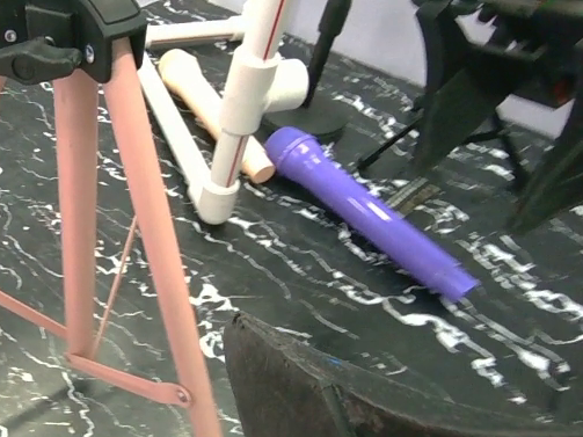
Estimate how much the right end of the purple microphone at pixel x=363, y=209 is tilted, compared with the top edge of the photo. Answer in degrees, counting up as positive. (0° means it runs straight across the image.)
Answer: -40
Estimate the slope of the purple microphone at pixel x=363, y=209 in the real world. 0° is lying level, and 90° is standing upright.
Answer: 4°
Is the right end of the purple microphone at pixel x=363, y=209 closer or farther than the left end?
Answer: closer
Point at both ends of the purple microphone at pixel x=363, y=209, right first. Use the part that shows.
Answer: x=466, y=295 and x=272, y=134
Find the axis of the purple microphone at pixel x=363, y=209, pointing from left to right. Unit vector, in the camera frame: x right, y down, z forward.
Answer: [0.67, 0.66, -0.35]
